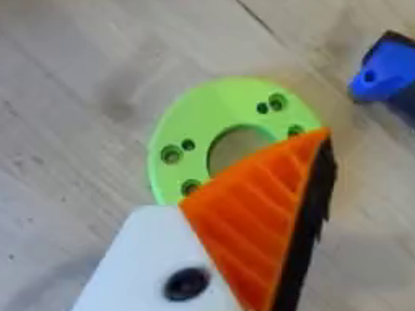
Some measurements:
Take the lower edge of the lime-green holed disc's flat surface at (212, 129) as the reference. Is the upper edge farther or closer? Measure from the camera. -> farther
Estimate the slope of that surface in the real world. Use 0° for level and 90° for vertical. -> 2°
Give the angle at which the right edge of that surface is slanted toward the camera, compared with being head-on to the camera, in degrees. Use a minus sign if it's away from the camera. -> -3
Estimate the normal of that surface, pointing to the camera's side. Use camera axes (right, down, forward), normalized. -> (0.05, -0.19, -0.98)
